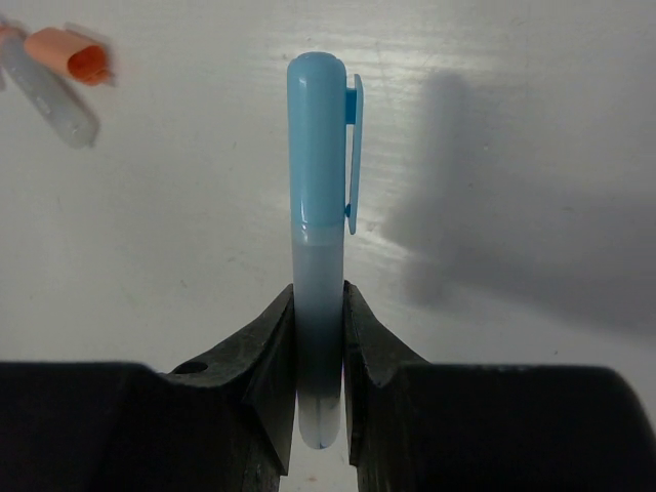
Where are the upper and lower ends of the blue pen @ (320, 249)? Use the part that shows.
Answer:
(323, 52) and (318, 448)
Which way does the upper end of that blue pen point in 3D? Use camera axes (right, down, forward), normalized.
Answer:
(0.02, -0.94, -0.34)
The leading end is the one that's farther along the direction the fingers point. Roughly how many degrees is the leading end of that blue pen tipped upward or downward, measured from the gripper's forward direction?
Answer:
60° up
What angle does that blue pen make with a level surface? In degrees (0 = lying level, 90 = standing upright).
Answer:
2°
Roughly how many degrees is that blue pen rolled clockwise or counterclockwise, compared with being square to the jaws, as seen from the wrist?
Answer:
2° CW
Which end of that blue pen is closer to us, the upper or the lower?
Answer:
upper
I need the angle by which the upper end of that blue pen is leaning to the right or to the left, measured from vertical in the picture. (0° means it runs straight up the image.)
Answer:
1° right
